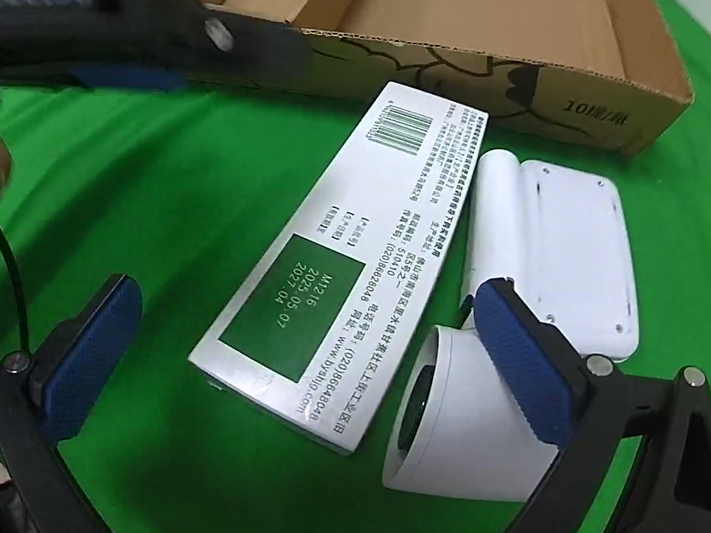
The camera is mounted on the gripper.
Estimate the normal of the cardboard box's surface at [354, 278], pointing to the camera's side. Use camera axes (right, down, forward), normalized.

(0.04, -0.42, -0.91)

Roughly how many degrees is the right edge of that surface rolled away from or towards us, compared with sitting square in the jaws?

Towards by 3 degrees

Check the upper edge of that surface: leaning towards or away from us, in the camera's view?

Away

